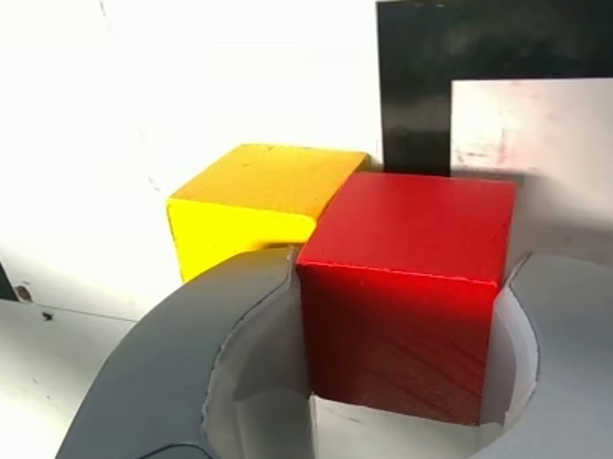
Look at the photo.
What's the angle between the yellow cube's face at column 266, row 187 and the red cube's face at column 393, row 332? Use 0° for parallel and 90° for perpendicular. 88°
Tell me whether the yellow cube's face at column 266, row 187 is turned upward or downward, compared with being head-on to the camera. up
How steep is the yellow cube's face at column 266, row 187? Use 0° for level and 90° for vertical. 89°
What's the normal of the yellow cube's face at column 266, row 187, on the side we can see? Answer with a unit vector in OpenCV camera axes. [-0.07, -0.88, -0.47]
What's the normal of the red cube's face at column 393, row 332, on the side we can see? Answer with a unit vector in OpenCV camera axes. [-0.35, 0.43, -0.83]
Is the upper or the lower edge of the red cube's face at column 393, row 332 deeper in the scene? lower
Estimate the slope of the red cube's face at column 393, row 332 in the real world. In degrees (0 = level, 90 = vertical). 2°
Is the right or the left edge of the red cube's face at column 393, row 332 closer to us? right
